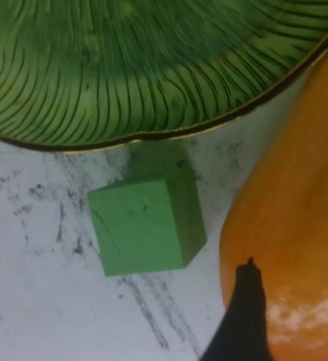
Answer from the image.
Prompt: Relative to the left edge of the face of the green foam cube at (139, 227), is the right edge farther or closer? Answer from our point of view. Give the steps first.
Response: Normal (right, down, forward): x=-0.34, y=0.15, z=-0.93
Result: Closer

